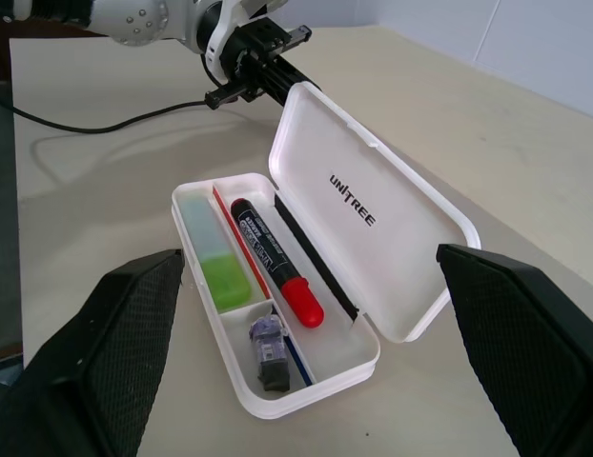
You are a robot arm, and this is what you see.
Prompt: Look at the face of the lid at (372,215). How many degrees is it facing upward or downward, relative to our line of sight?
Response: Down by 3°.

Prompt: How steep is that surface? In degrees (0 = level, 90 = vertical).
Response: 80°.

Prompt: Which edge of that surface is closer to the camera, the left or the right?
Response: Right.

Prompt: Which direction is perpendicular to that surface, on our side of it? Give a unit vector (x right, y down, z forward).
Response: x=-0.86, y=0.06, z=-0.50

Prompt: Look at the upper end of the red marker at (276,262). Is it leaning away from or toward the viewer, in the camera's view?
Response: Away.

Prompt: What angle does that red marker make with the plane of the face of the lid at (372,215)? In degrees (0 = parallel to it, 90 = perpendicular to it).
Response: 5°.

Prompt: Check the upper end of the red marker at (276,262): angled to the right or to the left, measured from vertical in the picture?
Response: Left.

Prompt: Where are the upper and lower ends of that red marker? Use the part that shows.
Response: (234,201) and (318,325)

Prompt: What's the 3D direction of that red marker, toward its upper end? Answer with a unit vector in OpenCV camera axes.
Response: x=-0.50, y=-0.63, z=0.60

